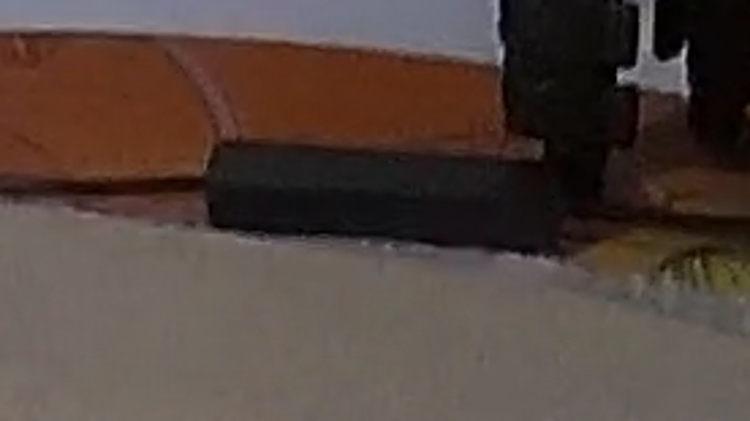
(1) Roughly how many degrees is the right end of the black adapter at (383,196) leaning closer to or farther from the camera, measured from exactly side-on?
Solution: Closer to the camera by 1°
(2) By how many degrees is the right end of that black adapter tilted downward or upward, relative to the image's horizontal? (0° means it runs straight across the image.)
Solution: Downward by 4°
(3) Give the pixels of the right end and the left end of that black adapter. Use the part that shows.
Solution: (563,211) and (203,188)
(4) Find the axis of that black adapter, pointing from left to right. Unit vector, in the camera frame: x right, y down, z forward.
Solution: x=1.00, y=0.02, z=-0.03
